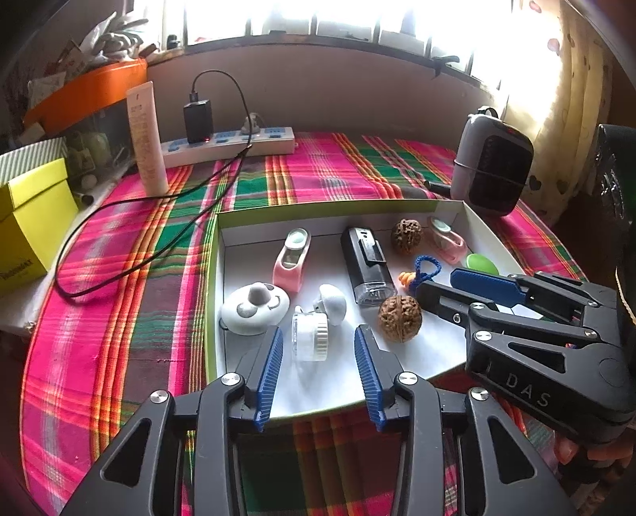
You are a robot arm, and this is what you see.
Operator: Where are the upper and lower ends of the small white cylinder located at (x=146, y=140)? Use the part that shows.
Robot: (x=142, y=82) and (x=156, y=197)
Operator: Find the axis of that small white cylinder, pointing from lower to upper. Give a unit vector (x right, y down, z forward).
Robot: x=0.11, y=-0.76, z=-0.64
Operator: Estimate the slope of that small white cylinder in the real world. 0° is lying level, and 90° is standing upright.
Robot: 84°
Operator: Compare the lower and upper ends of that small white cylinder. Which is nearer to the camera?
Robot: upper
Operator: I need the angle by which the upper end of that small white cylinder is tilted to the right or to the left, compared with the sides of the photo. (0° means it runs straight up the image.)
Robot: left by 7°
